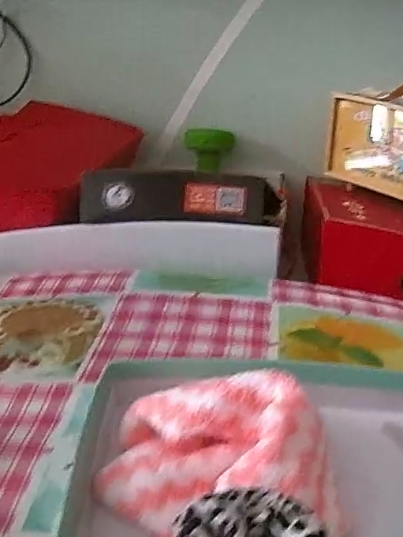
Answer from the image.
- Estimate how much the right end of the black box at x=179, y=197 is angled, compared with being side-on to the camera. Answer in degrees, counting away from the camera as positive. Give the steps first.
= Ends: right x=281, y=204; left x=76, y=201
Axis, left to right (right, down, forward): x=1.00, y=0.04, z=0.01
Result: -2
